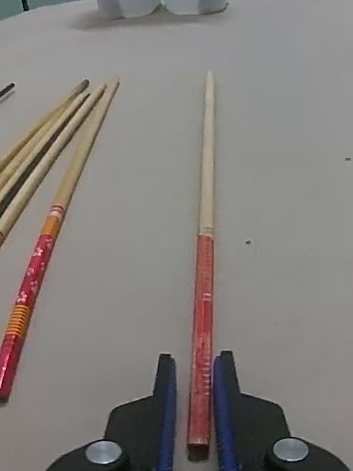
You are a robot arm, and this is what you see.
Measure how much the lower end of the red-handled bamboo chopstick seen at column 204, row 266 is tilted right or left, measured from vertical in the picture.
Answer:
2° left
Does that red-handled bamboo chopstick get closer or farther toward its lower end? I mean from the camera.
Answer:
closer
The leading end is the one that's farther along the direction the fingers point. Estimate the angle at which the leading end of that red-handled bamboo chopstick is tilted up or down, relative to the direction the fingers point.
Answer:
31° up
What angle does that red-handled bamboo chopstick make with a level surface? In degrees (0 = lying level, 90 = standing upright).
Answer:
0°
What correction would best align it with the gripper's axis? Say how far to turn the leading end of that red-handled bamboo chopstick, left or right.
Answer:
turn it 3° left
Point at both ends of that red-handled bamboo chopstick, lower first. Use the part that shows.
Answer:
column 198, row 460 and column 210, row 72
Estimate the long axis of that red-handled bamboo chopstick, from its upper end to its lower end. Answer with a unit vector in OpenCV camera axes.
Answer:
[-0.07, 0.68, -0.73]
